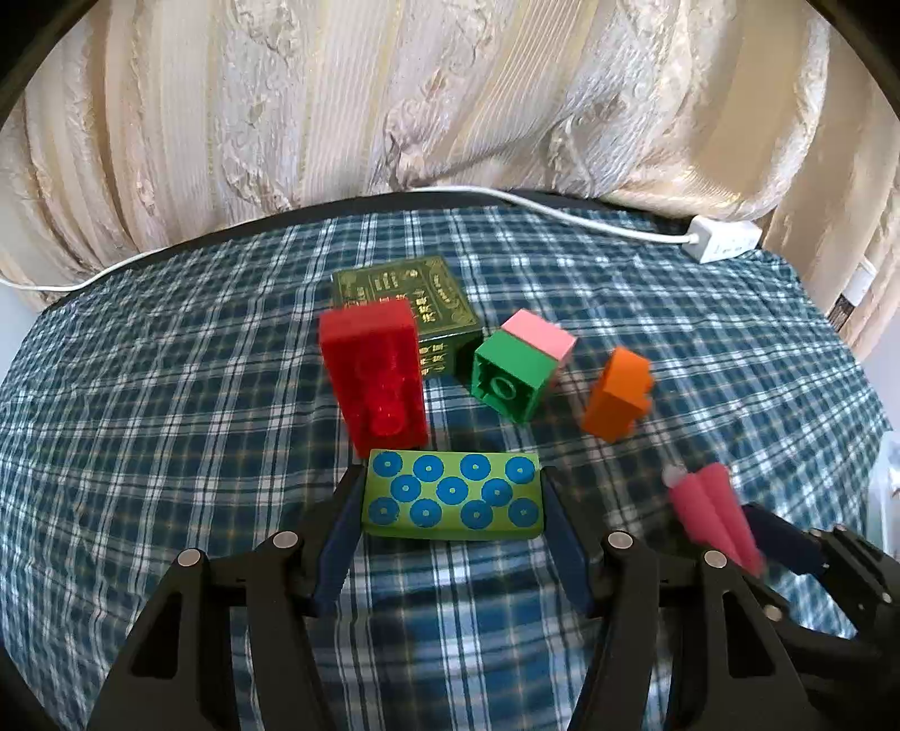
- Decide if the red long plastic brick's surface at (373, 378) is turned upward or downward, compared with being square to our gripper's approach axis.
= Down
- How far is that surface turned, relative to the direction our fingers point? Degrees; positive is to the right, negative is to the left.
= 15
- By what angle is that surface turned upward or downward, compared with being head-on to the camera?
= Down by 37°
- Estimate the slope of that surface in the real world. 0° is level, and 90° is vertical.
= 77°
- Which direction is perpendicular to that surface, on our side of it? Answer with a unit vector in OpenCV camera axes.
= x=0.25, y=0.58, z=-0.78
